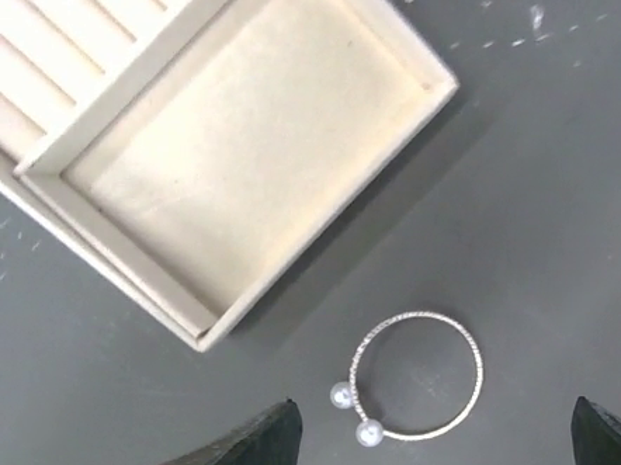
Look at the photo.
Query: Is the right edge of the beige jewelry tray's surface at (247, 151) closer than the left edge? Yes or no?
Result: yes
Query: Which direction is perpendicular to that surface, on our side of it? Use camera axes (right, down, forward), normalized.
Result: (-0.13, 0.05, -0.99)
